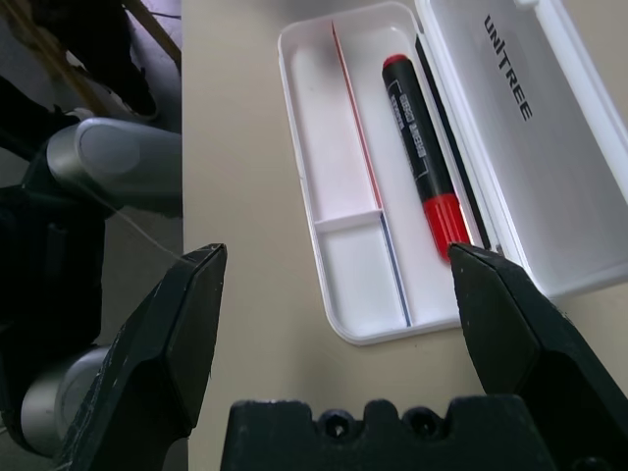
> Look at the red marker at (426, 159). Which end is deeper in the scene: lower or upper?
Upper.
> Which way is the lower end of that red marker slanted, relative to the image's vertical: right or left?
Right.
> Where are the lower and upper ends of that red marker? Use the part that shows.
(458, 258) and (392, 56)
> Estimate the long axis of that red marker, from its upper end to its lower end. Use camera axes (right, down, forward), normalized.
x=0.18, y=0.93, z=-0.32
